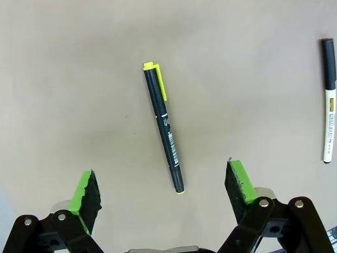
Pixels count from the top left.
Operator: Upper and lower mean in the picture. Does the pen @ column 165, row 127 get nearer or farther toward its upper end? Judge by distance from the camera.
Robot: nearer
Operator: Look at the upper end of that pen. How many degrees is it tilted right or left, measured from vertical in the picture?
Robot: left by 13°
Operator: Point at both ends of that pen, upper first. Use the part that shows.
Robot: column 149, row 62 and column 179, row 194
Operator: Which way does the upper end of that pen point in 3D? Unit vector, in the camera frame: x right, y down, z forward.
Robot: x=-0.21, y=-0.92, z=-0.33
